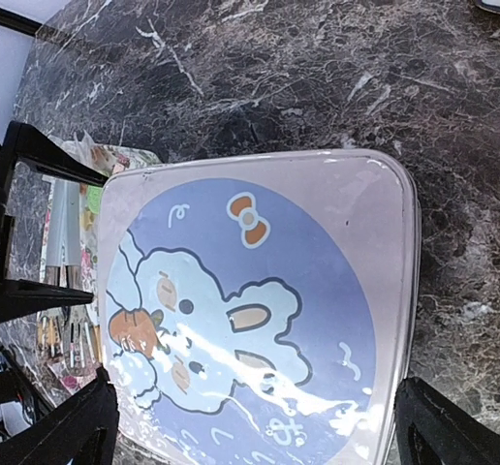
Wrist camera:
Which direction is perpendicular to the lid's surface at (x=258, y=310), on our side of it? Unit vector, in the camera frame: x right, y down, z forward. x=-0.50, y=-0.01, z=-0.86
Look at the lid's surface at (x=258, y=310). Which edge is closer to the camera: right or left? right
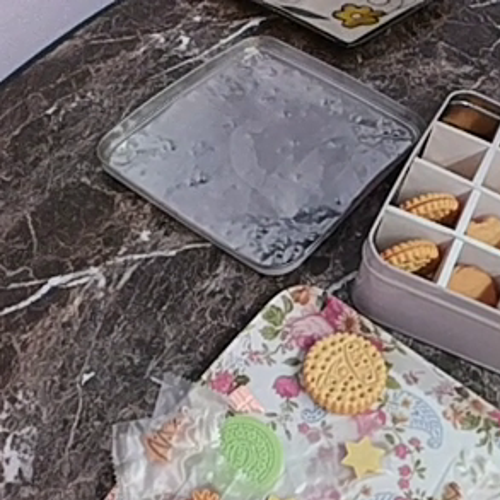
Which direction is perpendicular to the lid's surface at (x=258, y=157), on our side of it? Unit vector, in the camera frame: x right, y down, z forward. x=-0.01, y=-0.60, z=-0.80
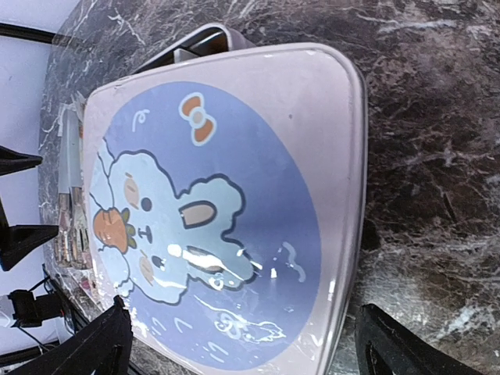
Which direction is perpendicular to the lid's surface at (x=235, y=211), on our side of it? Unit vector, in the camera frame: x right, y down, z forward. x=-0.47, y=0.10, z=-0.88
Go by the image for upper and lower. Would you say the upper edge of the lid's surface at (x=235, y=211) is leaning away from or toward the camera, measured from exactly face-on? toward
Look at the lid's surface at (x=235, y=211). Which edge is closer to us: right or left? right
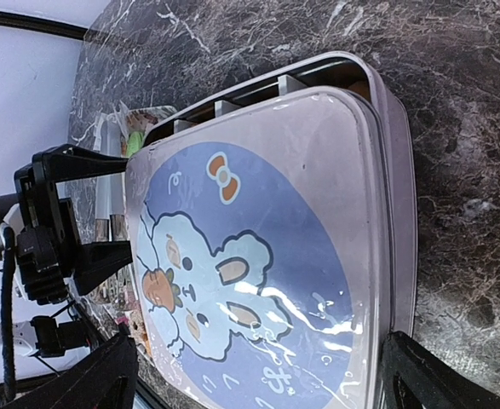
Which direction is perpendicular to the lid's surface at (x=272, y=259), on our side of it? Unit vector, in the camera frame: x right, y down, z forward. x=-0.67, y=0.07, z=-0.74
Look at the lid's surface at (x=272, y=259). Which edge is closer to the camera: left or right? right
